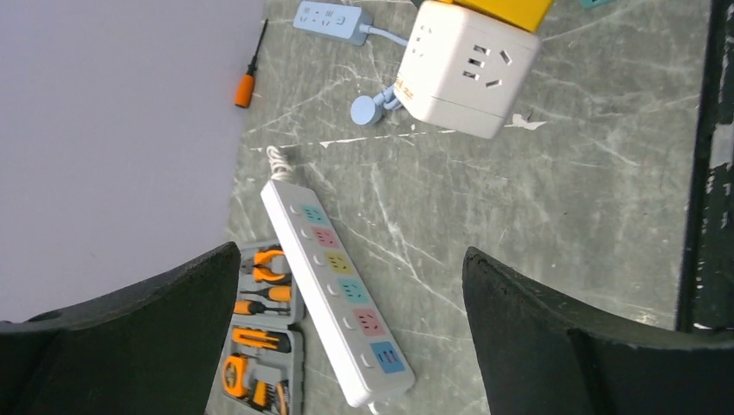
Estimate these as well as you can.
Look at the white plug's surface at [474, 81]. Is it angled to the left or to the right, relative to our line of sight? Right
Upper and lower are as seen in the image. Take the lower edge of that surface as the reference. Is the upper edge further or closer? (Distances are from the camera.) Closer
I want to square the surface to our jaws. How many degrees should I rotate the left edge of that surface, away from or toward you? Turn it 12 degrees away from me
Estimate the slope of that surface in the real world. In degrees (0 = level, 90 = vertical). 68 degrees
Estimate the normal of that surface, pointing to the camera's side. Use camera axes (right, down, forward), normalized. [0.19, 0.52, -0.83]
